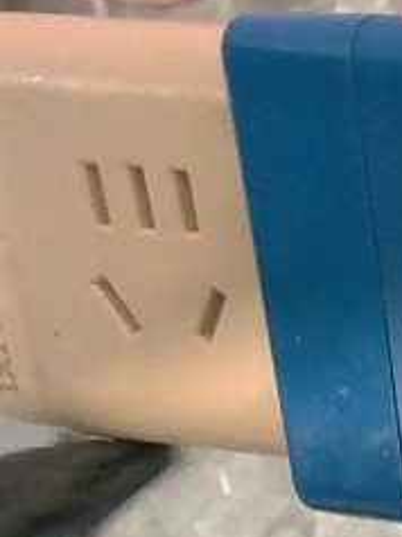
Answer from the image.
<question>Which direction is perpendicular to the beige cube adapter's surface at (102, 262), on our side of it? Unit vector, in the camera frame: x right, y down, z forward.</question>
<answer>(-0.72, 0.17, -0.68)</answer>
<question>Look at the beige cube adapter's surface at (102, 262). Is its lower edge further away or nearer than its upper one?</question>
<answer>Further away</answer>
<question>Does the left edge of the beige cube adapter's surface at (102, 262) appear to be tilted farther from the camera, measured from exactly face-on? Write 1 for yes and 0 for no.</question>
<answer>1</answer>
